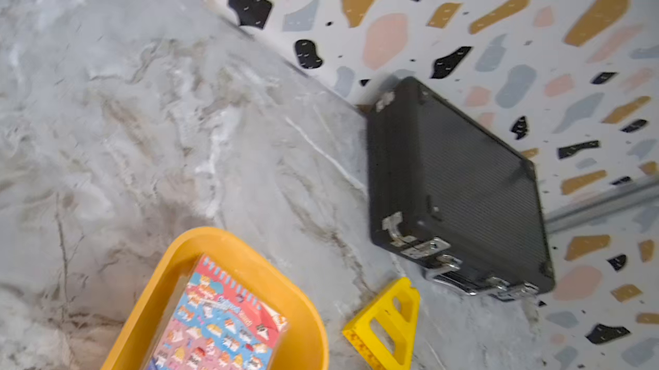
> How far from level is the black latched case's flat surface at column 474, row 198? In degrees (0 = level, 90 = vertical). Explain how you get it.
Normal (right, down, forward): [0.72, -0.44, -0.54]
Up: [0.72, -0.44, -0.54]
Result: 0°
